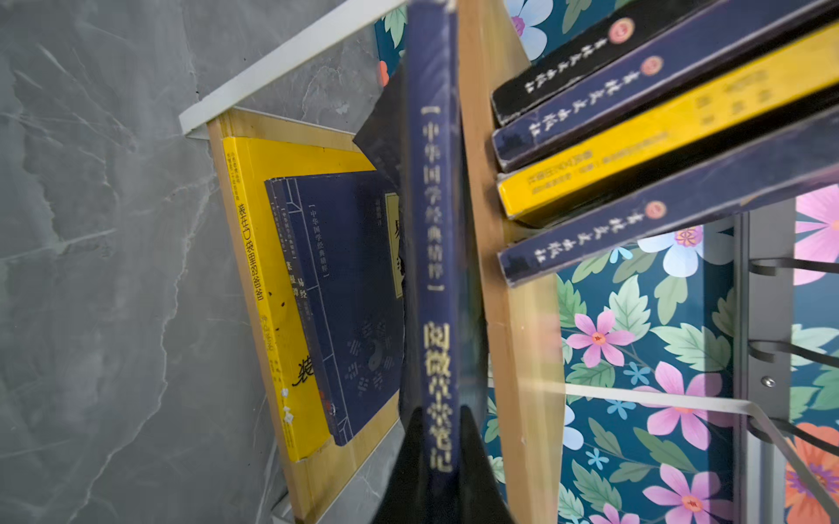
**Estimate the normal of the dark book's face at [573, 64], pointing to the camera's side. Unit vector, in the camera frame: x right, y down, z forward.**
x=-0.49, y=0.08, z=-0.87

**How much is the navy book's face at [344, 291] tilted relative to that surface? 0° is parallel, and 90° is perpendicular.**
85 deg

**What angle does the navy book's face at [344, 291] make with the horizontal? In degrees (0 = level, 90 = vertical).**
5 deg

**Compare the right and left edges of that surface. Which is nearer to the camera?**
left

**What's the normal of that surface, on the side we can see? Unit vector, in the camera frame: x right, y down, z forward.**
x=0.83, y=-0.01, z=-0.56

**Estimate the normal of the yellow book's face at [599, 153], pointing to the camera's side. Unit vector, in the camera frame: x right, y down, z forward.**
x=-0.39, y=0.22, z=-0.90

